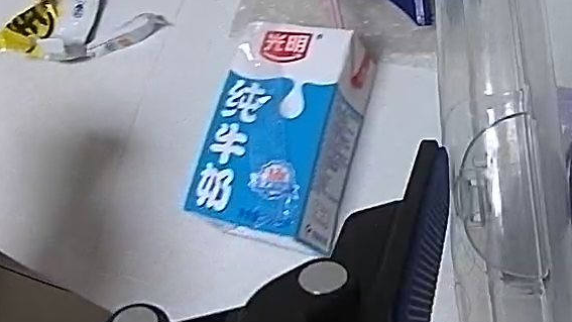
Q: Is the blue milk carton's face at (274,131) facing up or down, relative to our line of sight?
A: Up
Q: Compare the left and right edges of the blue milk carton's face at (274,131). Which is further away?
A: The left edge
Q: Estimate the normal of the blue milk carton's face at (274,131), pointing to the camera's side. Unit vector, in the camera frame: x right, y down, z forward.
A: [-0.40, -0.35, -0.85]
